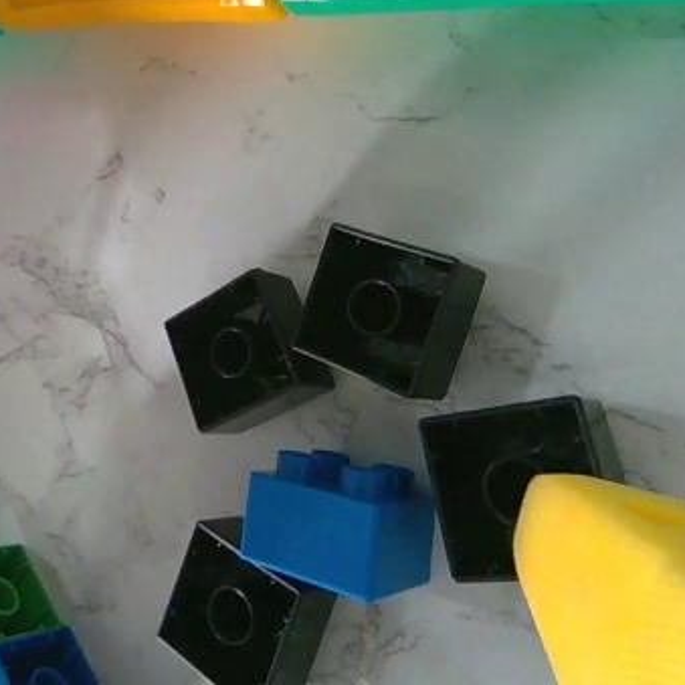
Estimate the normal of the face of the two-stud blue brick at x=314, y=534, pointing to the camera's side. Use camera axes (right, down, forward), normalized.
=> [-0.43, -0.11, -0.90]
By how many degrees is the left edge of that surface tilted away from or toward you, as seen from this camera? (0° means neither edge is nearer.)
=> Away from me by 28°.
